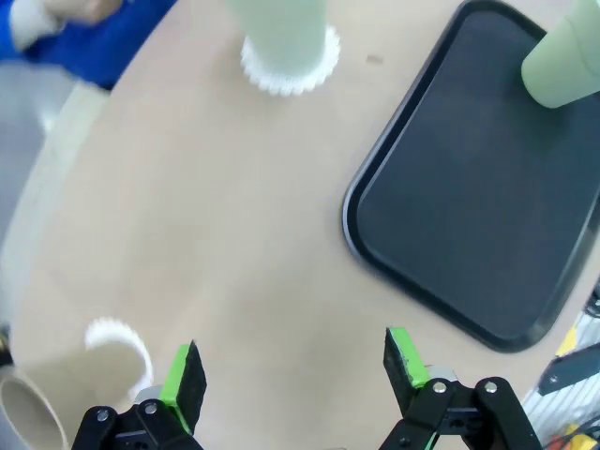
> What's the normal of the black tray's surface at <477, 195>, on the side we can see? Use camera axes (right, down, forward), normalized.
[-0.08, 0.01, -1.00]
